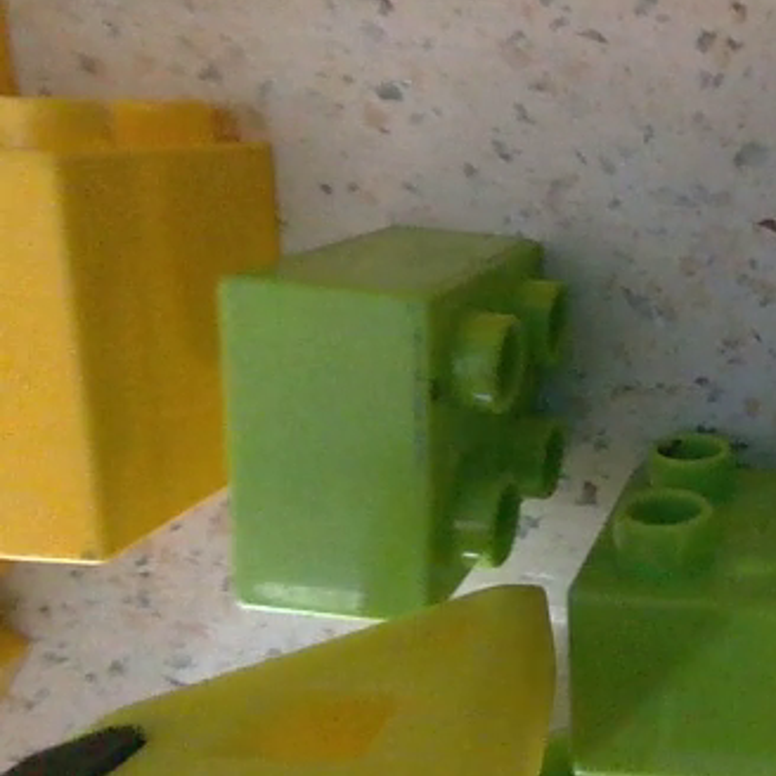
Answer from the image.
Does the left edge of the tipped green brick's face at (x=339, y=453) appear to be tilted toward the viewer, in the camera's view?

no

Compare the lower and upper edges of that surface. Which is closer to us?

upper

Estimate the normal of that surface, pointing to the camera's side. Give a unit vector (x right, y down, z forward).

[-0.42, 0.29, -0.86]

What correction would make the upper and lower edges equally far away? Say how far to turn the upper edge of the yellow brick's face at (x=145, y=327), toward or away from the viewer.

turn it 5° away from the viewer

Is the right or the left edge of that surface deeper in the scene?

right

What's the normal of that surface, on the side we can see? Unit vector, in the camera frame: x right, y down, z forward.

[0.88, 0.07, -0.46]

